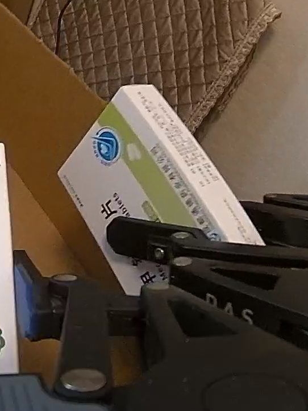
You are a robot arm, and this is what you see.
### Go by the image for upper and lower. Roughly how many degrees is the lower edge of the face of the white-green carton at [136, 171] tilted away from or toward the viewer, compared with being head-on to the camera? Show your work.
Normal (right, down, forward): x=-0.58, y=0.16, z=-0.80
Result: away by 8 degrees

